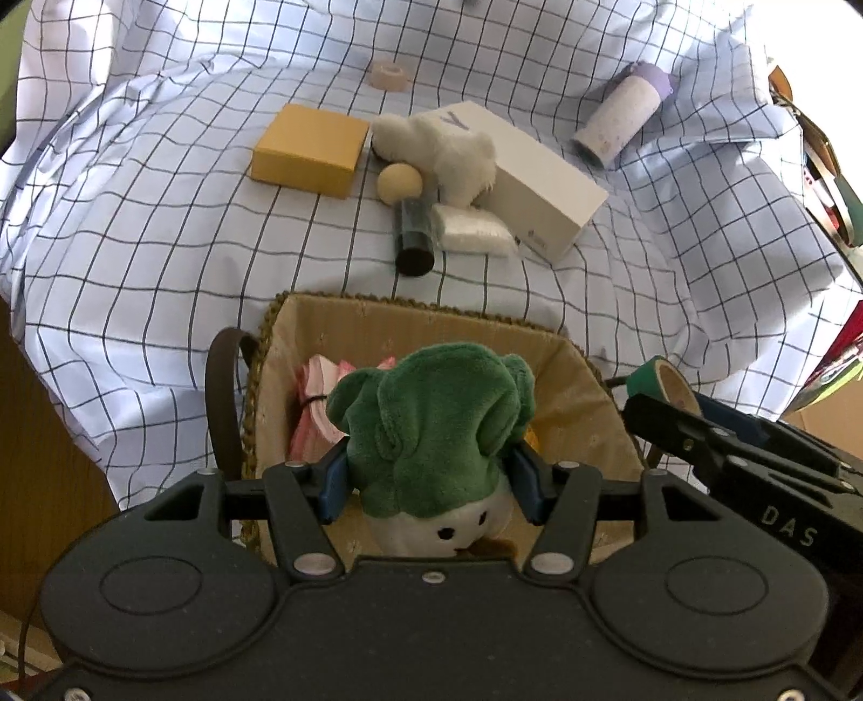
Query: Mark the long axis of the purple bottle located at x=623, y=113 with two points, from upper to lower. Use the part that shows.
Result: x=660, y=67 and x=584, y=161
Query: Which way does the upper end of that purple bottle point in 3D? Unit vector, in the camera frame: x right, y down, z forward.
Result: x=0.60, y=-0.74, z=-0.29
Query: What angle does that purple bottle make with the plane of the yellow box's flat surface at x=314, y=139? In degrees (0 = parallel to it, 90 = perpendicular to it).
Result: 51°.
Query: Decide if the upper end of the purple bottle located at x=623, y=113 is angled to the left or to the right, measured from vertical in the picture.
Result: To the right.
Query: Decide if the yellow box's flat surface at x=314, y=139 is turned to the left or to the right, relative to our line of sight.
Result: To the right.
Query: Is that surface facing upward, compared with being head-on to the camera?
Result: Yep.
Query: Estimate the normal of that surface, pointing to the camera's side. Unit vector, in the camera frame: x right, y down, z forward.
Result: x=0.35, y=-0.43, z=-0.83
